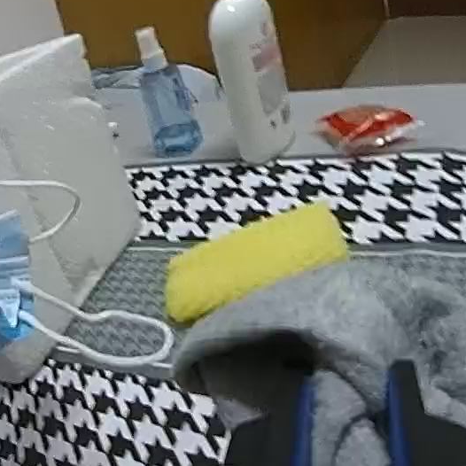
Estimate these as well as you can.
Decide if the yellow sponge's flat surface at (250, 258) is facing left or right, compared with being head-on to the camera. Left.
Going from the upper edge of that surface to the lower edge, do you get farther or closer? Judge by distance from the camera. Closer.
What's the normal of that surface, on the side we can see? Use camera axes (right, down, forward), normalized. [-0.35, -0.79, -0.50]
